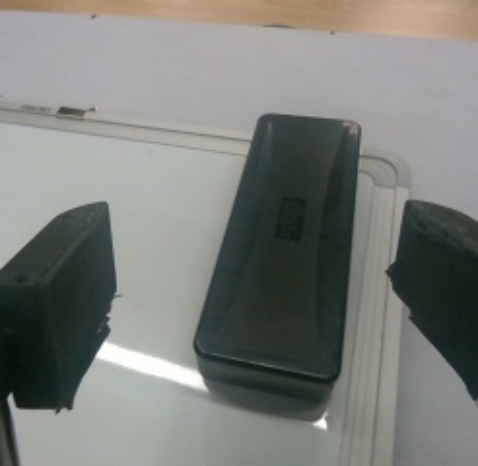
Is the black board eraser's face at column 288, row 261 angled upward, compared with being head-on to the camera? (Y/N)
Y
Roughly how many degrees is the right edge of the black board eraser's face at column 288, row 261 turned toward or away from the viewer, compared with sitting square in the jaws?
5° toward the viewer
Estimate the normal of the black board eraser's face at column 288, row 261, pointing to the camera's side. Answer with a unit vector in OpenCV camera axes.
[-0.04, -0.57, -0.82]
